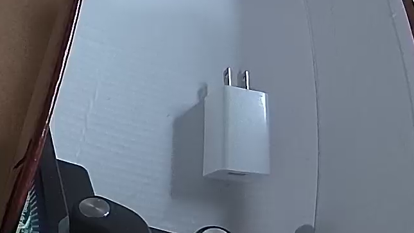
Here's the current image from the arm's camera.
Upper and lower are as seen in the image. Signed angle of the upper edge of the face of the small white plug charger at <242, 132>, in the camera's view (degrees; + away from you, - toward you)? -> 19
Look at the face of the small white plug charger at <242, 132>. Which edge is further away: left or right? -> Right
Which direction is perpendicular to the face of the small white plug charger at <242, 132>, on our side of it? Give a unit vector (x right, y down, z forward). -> (0.49, -0.30, -0.82)
